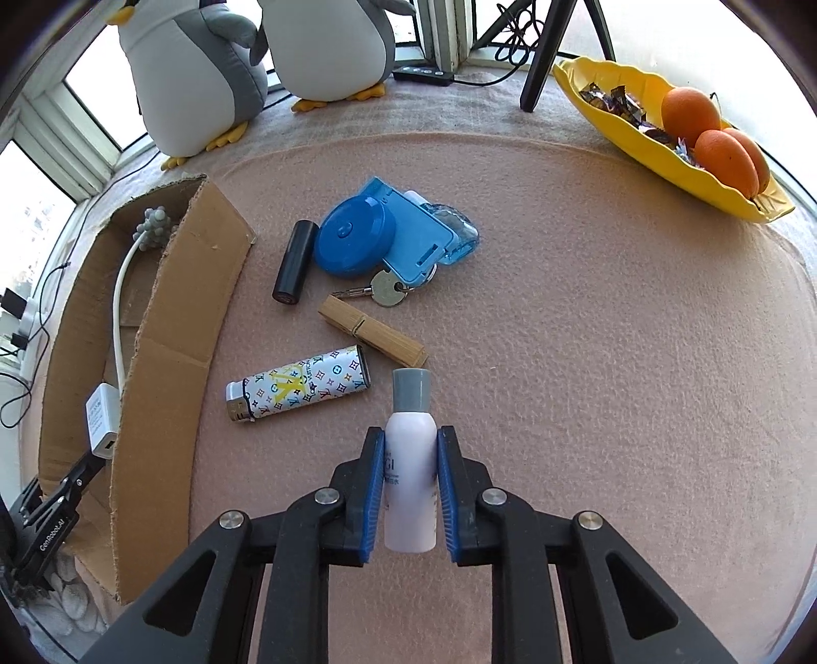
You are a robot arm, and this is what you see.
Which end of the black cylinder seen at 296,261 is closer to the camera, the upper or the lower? lower
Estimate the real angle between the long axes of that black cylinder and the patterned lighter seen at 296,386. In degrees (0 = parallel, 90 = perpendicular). 68°
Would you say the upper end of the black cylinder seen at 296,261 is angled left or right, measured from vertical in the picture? right
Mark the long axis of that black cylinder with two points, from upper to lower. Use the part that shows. 310,220 and 283,303
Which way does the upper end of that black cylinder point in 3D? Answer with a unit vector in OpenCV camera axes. x=0.12, y=-0.93, z=0.34
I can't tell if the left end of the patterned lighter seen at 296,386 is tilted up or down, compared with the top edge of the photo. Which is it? down
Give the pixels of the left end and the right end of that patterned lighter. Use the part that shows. 226,408 and 366,364
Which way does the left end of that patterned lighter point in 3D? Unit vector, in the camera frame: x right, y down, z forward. x=-0.95, y=0.30, z=0.02
